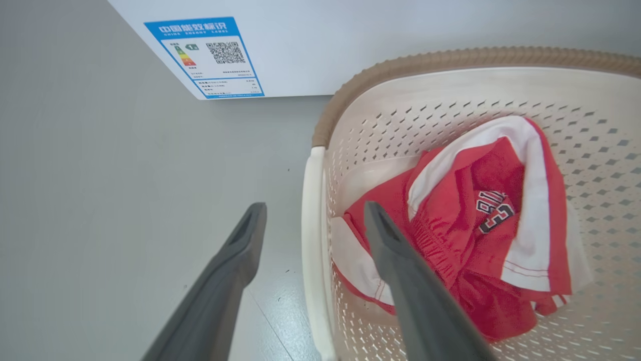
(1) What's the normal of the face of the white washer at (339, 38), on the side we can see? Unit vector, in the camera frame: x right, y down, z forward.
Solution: x=0.00, y=0.98, z=-0.17
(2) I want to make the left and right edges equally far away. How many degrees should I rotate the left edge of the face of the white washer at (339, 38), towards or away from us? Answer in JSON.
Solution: {"turn": "away", "degrees": 3}
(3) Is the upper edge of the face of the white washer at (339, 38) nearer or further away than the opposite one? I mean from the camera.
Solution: Nearer
